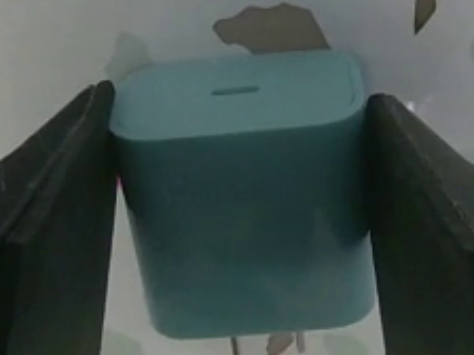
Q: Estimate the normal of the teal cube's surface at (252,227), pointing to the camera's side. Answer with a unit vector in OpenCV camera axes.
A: x=0.00, y=0.60, z=-0.80
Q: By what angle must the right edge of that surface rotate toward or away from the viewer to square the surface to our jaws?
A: turn it toward the viewer by 1 degree
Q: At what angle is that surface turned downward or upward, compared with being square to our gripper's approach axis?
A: upward by 25 degrees
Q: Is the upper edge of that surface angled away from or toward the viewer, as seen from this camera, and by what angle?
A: toward the viewer by 40 degrees
